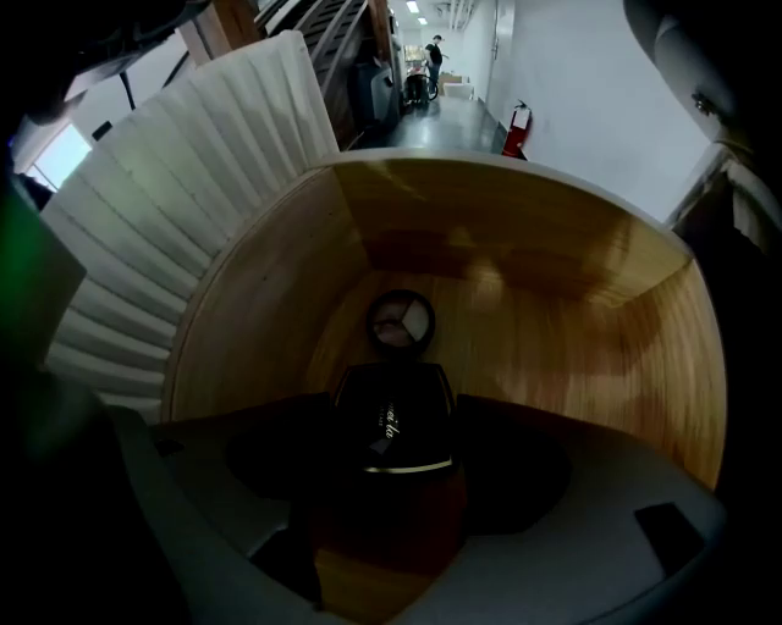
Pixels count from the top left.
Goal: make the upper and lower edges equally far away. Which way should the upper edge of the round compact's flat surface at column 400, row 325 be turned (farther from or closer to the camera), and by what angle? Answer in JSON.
{"turn": "closer", "degrees": 19}
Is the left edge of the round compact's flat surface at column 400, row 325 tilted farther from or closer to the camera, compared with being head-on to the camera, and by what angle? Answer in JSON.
{"direction": "farther", "degrees": 4}
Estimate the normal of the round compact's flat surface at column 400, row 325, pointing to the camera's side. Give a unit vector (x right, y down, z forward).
(-0.12, -0.38, -0.92)
